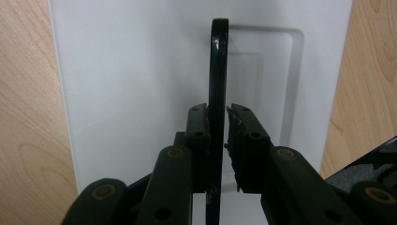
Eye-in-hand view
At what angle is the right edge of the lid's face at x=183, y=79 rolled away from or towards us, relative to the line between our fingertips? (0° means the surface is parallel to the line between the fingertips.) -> Away from us by 13 degrees.
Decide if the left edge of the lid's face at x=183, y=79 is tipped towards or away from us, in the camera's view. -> Towards us.
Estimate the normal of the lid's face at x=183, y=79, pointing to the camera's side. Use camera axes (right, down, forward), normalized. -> x=0.23, y=0.27, z=-0.94
